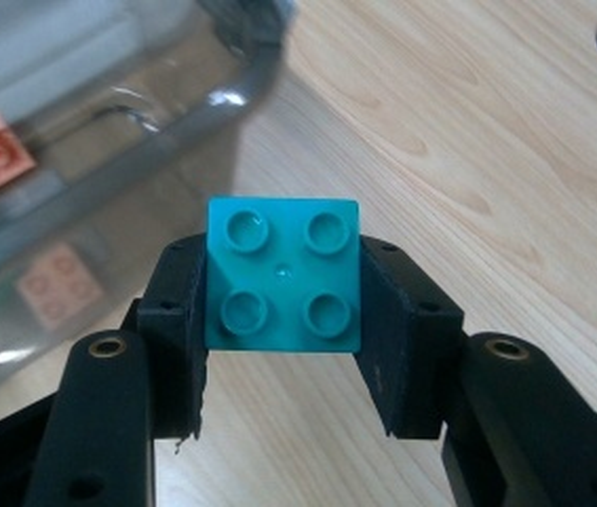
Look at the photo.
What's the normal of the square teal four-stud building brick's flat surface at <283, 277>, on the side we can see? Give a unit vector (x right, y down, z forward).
[0.12, -0.11, -0.99]
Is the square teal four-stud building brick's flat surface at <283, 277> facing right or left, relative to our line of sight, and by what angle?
5 degrees right
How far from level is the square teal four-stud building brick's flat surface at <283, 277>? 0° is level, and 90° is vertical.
14 degrees
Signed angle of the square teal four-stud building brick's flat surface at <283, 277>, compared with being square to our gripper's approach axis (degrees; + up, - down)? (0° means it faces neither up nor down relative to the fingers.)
25
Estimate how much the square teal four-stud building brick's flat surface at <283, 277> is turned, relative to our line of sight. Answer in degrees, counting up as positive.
4
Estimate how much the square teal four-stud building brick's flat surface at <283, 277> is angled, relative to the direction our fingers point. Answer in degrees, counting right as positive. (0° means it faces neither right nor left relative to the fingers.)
-2
